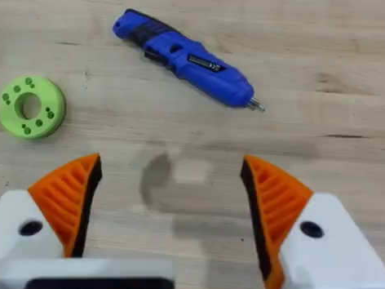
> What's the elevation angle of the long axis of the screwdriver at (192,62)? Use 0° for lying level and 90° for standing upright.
3 degrees
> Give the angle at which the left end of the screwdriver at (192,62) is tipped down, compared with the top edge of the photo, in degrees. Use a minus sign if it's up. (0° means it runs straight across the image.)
-34
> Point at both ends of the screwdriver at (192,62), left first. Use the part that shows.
(119,13) and (263,110)
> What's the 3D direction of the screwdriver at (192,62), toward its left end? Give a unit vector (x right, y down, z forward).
[-0.81, -0.58, 0.04]
